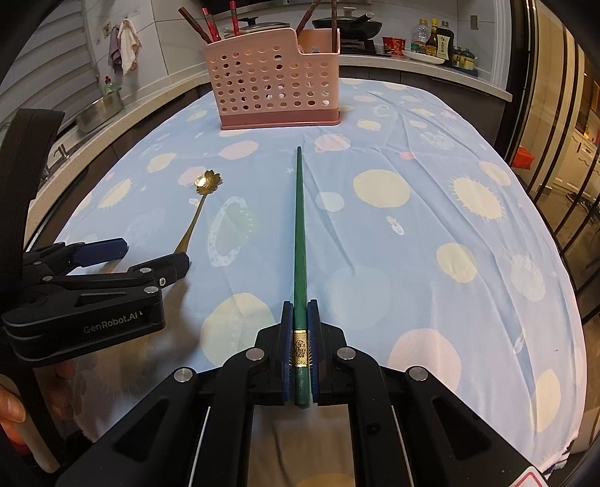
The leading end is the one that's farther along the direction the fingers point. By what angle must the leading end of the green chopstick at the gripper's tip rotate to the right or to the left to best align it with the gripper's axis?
turn it to the right by 1 deg

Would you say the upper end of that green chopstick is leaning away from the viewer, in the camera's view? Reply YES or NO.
YES

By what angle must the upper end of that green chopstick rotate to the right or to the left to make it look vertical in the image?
0 deg

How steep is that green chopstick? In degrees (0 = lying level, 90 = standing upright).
6 deg

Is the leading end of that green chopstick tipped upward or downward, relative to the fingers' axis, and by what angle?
upward by 32 deg

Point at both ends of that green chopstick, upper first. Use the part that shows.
(299,146) and (301,407)

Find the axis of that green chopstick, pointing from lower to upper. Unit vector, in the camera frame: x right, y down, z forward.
[-0.01, -0.70, 0.71]

